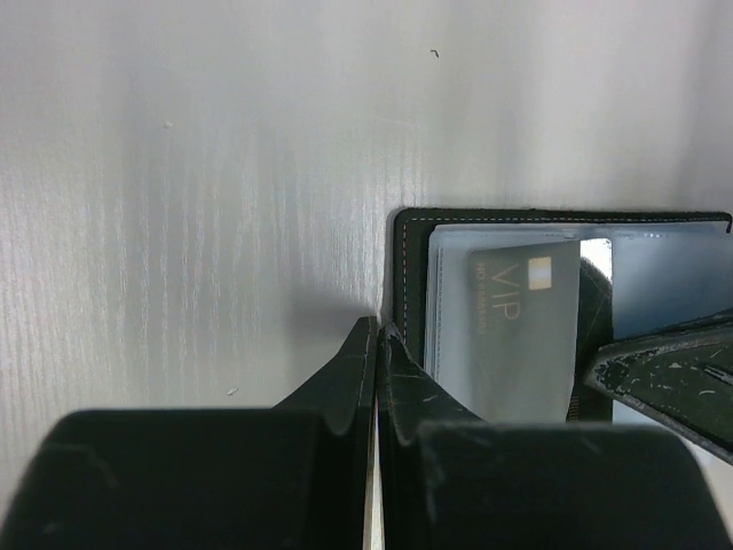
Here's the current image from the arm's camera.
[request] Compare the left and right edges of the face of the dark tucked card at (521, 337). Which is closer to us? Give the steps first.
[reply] Normal (right, down, forward): (0.24, 0.14, -0.96)
Result: left
